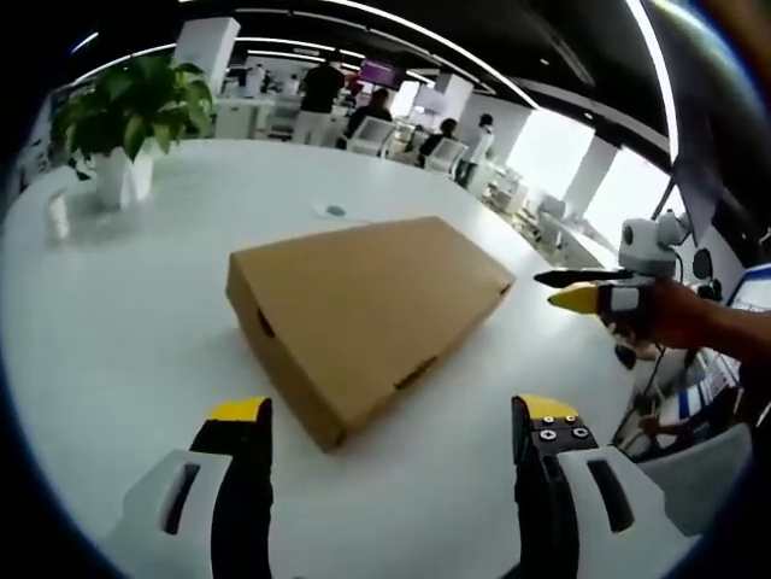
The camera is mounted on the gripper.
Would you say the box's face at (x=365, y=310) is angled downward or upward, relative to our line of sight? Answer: Upward.
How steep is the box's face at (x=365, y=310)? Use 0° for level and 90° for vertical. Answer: 0 degrees.
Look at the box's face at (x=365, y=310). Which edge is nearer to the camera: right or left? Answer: The left edge.
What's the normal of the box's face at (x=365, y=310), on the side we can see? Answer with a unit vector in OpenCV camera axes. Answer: (0.31, -0.72, -0.62)
